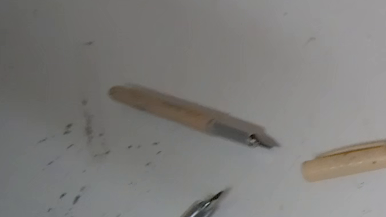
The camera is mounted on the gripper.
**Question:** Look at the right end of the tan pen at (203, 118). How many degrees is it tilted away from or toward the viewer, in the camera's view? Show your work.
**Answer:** Ends: right (277, 143); left (110, 87)
Axis, left to right (right, down, forward): x=0.64, y=0.21, z=-0.73
Result: 47° toward

